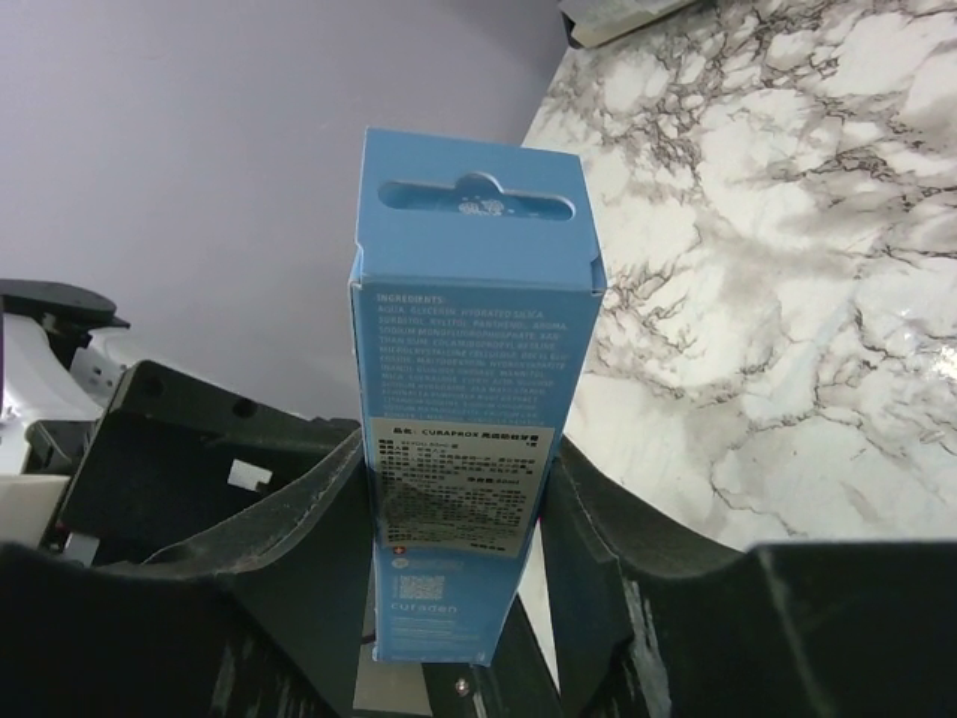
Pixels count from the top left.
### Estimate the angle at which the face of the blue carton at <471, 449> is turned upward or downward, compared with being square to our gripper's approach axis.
5 deg upward.

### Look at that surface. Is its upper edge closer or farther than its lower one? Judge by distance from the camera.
Closer.

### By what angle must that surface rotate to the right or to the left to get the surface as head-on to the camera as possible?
Turn it 1 deg to the right.

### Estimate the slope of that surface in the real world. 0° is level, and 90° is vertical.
88 deg.

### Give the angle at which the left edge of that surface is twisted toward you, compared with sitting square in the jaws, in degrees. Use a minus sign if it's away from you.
0

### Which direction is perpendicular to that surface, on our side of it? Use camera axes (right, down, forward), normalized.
x=0.00, y=0.70, z=-0.71

